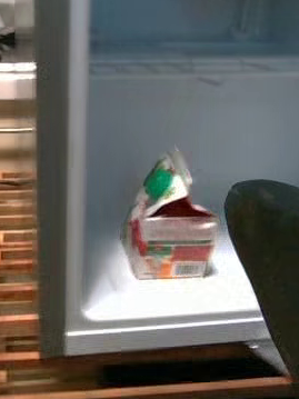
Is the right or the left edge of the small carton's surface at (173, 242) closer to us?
The left edge.
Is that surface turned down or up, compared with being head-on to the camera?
Down.
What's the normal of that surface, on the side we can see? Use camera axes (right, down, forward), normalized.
[0.23, 0.52, -0.82]
